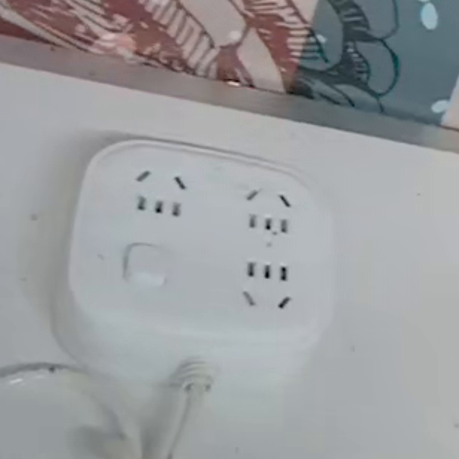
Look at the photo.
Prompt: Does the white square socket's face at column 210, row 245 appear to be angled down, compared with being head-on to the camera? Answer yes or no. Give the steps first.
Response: Normal (right, down, forward): [0.22, -0.64, -0.74]
Result: no

